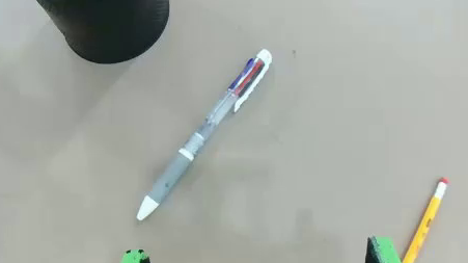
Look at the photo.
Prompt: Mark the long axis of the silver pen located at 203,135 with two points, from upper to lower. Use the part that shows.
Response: 270,52 and 138,219

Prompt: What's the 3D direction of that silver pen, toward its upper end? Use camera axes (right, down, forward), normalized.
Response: x=0.60, y=-0.77, z=0.21

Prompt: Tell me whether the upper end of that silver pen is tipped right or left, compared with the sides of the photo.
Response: Right.

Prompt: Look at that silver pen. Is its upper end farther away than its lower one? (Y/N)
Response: Y

